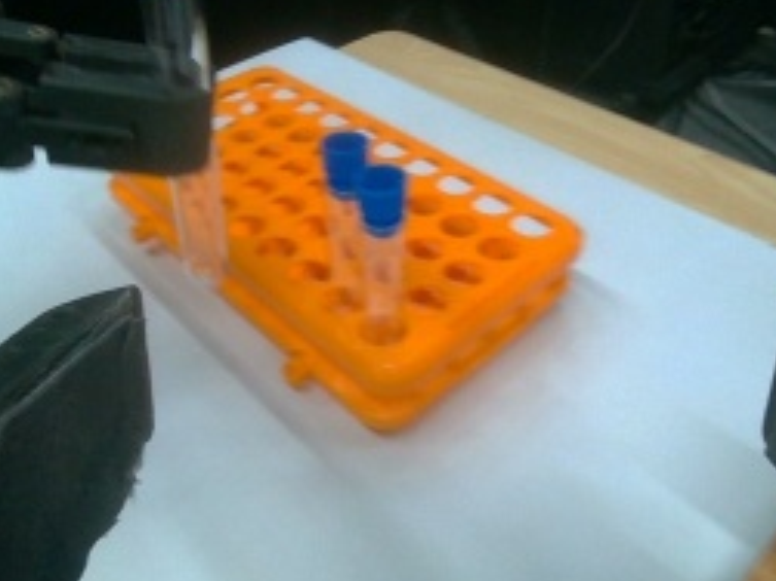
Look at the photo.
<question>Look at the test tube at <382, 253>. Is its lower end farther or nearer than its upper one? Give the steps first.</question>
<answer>Ends: lower <383, 341>; upper <381, 165>
Axis, upper to lower (right, down, forward): x=0.00, y=0.68, z=0.73
Result: Farther</answer>
